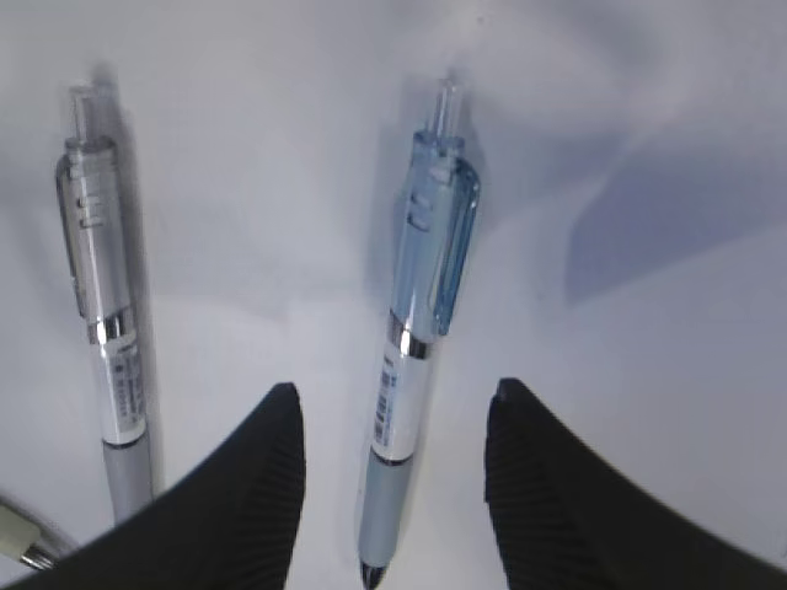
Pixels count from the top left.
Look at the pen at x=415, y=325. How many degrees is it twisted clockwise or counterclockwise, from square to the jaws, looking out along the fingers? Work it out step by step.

Ends: upper x=459, y=82; lower x=369, y=589
Axis, lower to upper (right, down, forward): x=0.14, y=-0.89, z=-0.43
Fingers: x=-0.02, y=-0.45, z=0.89
Result: 8 degrees CW.

